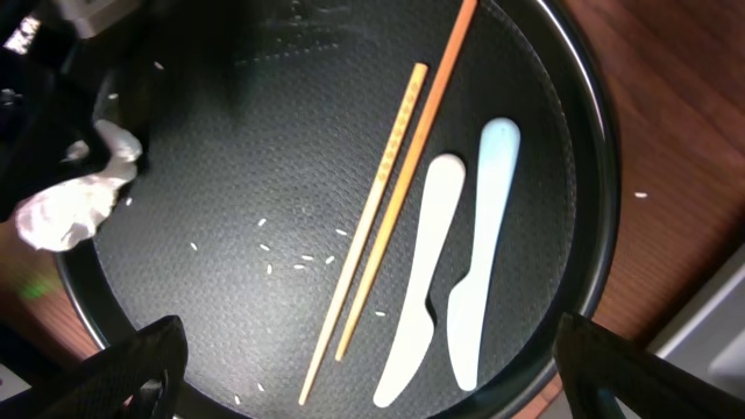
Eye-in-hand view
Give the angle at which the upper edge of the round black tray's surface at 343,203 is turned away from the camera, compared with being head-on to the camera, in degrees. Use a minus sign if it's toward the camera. -7
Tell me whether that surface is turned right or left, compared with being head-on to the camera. left
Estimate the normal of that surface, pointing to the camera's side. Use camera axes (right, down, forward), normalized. [-0.14, 0.14, -0.98]
